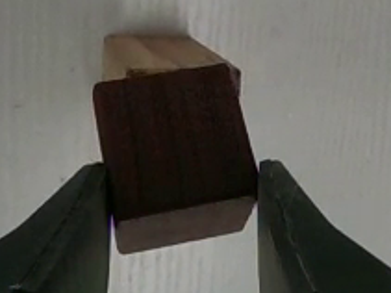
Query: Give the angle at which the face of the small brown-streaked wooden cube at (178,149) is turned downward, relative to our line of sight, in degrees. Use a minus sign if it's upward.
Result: -19
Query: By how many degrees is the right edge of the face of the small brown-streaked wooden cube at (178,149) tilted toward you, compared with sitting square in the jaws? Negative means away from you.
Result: -6
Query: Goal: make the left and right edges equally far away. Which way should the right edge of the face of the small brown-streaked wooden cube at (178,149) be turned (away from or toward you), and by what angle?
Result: Turn it toward me by 3°.
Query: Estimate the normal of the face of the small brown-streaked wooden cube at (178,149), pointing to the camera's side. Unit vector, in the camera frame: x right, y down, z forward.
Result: x=0.07, y=-0.33, z=-0.94
